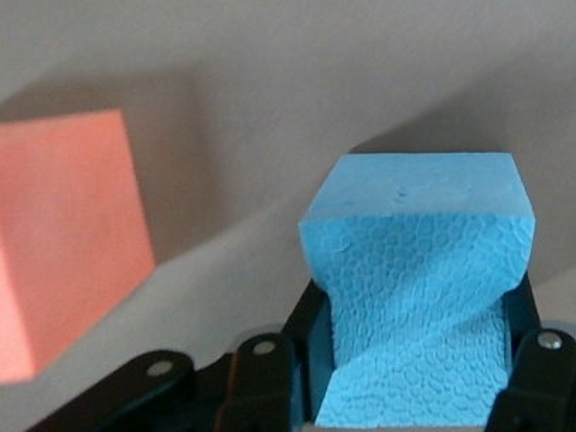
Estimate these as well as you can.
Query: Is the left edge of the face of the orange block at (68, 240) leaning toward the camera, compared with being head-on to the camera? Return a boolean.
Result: True
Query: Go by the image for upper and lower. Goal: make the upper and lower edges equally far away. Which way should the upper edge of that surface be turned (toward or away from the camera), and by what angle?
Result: Turn it toward the camera by 3°
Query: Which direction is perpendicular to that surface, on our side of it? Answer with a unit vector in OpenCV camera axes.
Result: (0.94, -0.07, -0.33)
